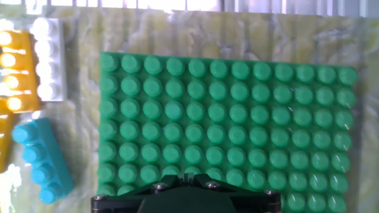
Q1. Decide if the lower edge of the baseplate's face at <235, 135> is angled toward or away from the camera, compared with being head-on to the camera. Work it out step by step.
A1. Normal (right, down, forward): [0.05, 0.08, -1.00]
Result: Away from the camera

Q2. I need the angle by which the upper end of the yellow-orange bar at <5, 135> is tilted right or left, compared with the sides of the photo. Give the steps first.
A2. Ends: upper <7, 99>; lower <3, 172>
Result: 3° right

